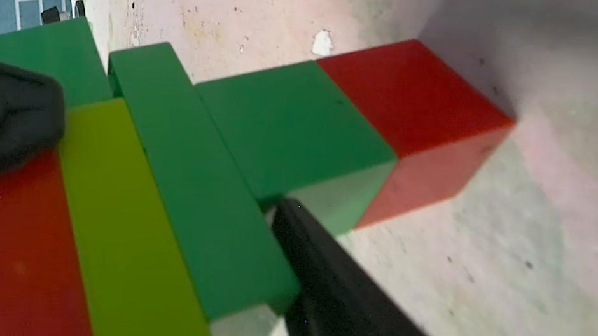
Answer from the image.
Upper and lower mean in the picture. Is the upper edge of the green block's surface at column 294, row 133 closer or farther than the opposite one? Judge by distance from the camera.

farther

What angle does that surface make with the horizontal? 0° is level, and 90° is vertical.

89°

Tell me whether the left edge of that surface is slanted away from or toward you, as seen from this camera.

toward

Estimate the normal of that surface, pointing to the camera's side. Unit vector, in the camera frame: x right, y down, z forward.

x=0.35, y=-0.56, z=-0.75

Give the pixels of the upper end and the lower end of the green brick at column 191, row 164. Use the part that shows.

column 135, row 40 and column 262, row 324

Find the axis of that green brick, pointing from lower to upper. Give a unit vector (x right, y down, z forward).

x=-0.51, y=-0.78, z=0.36

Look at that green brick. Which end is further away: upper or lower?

upper

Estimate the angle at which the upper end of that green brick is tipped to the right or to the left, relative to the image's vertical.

left by 24°

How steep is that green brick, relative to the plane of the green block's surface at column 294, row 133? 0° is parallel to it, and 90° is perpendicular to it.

0°

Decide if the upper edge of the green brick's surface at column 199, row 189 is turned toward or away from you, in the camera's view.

away

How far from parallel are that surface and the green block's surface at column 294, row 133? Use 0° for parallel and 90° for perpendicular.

1°

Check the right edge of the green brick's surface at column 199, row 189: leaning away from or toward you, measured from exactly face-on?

away

